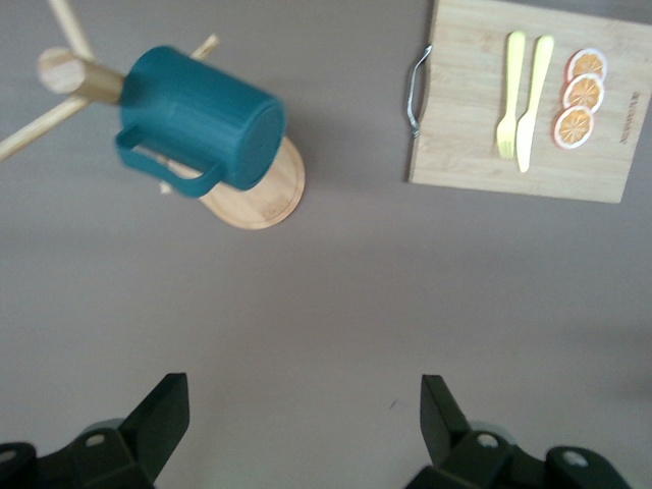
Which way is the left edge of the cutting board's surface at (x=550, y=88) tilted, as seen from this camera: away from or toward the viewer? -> toward the viewer
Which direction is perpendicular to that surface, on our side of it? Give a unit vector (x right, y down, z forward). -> x=0.12, y=0.24, z=-0.96
